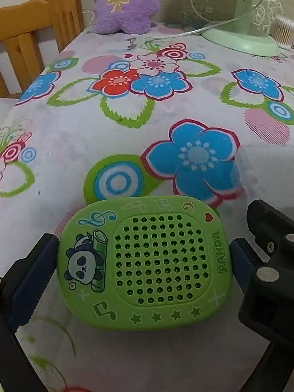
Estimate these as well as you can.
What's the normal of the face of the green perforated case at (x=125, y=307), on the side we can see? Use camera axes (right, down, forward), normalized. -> x=0.02, y=-0.48, z=-0.88
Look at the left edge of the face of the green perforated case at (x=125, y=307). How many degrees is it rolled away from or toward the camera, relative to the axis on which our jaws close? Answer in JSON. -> {"direction": "none", "degrees": 0}
